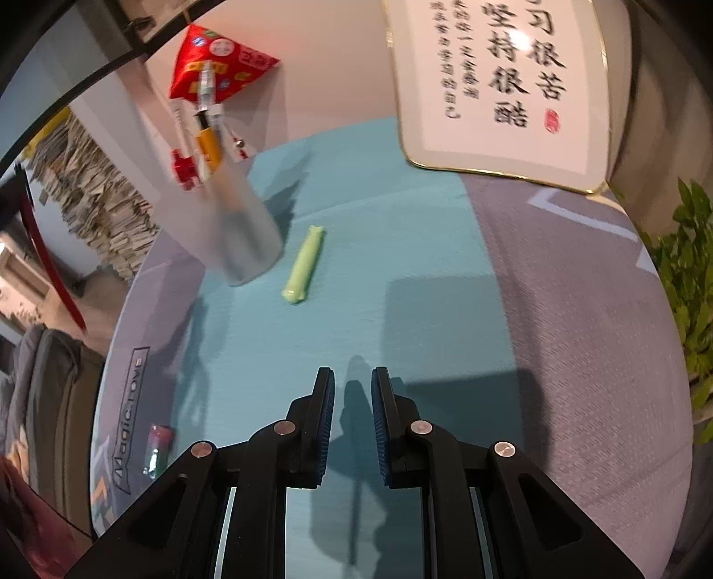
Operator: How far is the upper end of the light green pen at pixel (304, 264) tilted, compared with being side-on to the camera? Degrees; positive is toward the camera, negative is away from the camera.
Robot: -31
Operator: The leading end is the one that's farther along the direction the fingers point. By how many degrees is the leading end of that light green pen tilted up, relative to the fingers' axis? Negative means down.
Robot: 49
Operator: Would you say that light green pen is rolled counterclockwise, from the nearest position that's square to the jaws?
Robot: no
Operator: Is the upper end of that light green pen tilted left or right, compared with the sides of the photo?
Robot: right
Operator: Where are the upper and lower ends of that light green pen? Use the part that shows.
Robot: (319, 225) and (290, 303)
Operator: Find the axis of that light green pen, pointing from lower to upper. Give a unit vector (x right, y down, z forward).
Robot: (0.21, -0.85, 0.48)
